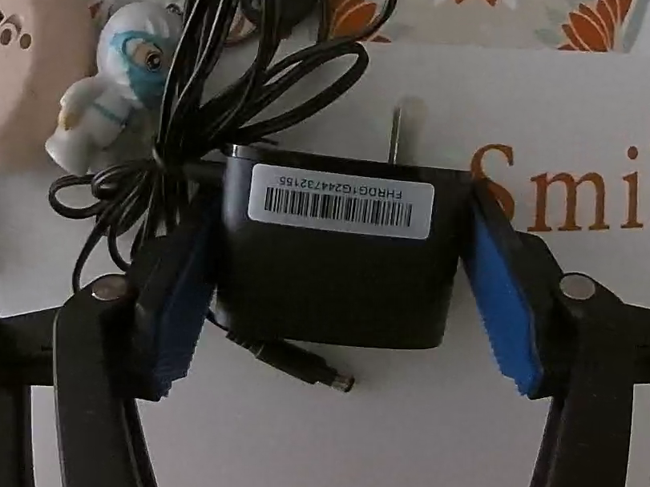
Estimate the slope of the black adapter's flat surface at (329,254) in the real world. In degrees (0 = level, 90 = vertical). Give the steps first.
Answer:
Normal (right, down, forward): x=-0.04, y=0.32, z=-0.95
Up: x=-0.13, y=0.10, z=-0.99
Result: 14 deg
